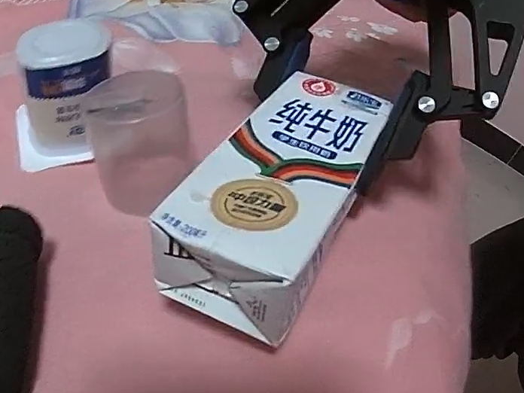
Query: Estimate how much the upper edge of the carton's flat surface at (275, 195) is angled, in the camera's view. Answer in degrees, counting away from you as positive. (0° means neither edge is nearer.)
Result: 50
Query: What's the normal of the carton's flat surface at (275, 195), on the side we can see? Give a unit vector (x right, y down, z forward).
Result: [0.08, -0.76, -0.65]
